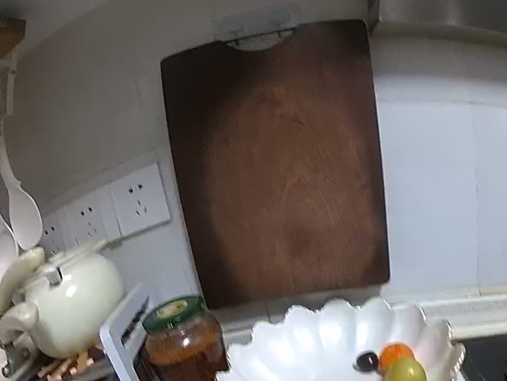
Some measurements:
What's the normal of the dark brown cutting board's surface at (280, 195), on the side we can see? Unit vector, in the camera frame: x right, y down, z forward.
x=-0.16, y=0.07, z=-0.99

